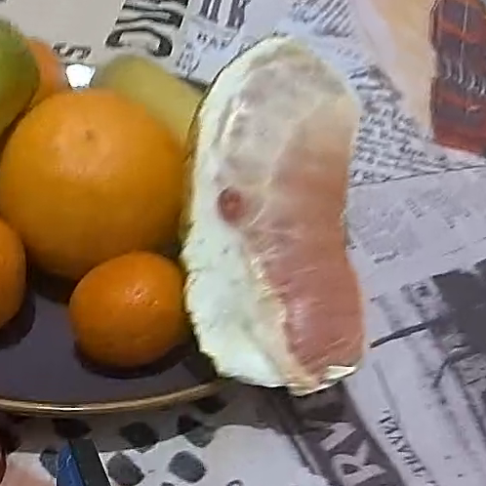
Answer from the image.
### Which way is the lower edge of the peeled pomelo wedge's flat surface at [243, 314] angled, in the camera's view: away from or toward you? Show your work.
Normal (right, down, forward): [0.30, -0.40, -0.87]
Result: toward me

